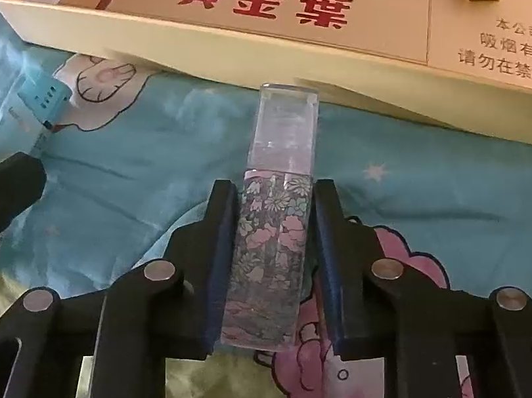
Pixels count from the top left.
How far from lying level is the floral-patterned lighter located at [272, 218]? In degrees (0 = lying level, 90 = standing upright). 0°
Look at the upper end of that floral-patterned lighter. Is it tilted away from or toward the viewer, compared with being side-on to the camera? Away
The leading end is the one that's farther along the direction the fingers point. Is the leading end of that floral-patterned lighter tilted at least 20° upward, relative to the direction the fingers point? Yes
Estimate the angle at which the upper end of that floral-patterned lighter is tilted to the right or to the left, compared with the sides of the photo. 7° right
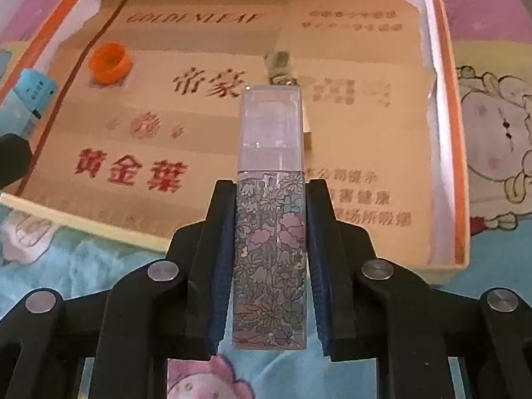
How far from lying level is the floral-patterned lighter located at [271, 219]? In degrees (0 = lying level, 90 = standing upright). 9°
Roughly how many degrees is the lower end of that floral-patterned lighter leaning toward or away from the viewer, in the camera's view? 15° toward
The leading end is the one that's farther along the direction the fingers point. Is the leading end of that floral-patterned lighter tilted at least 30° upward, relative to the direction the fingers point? Yes
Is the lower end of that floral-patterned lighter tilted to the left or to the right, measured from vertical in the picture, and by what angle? 0°
